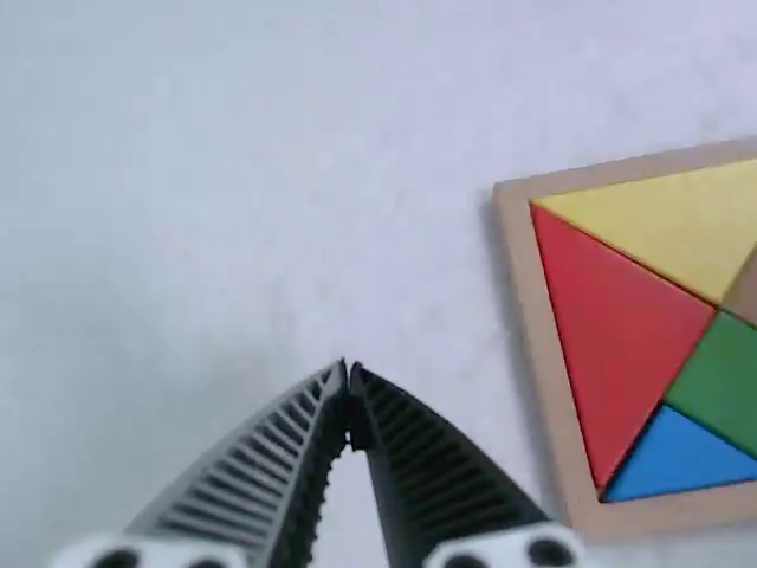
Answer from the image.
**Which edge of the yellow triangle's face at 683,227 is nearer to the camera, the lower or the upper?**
Lower.

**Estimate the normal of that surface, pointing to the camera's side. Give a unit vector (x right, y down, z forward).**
x=-0.05, y=-0.27, z=-0.96

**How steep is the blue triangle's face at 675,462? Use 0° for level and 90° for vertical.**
1°.

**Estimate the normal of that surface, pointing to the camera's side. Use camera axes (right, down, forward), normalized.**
x=-0.10, y=-0.24, z=-0.97

